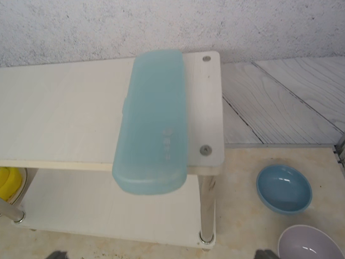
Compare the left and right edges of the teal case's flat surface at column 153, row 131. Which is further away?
the left edge
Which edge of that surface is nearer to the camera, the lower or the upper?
the lower edge
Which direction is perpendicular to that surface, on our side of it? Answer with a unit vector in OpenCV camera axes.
[-0.15, -0.63, -0.76]
